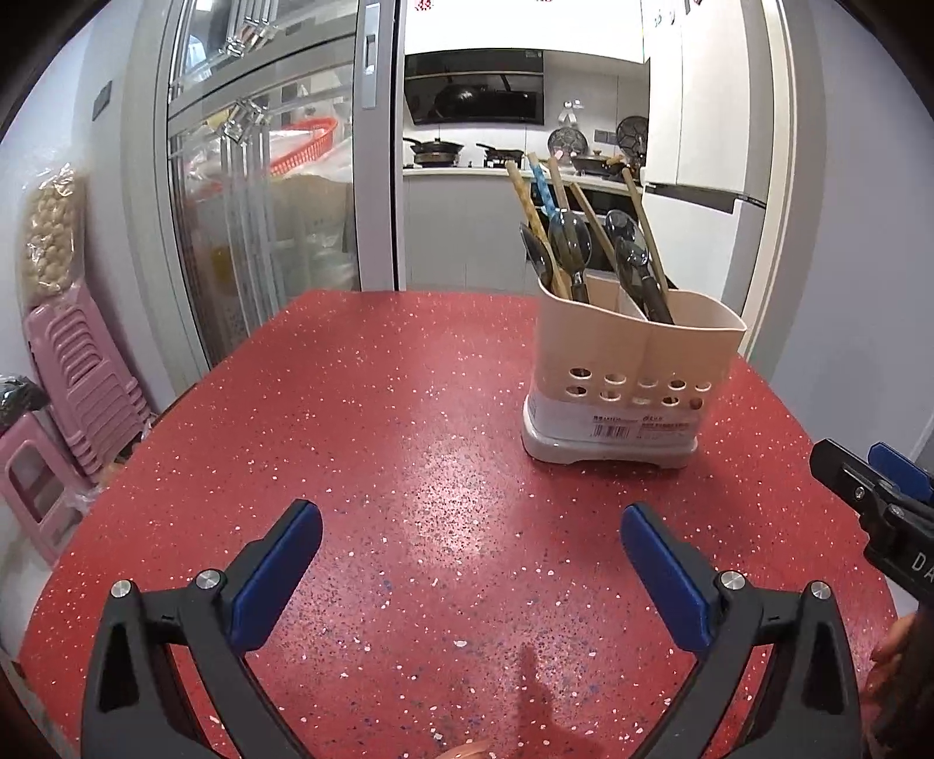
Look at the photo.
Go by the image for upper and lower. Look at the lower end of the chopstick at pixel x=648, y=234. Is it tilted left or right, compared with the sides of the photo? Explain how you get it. Ends: lower x=667, y=303; upper x=623, y=167
Result: right
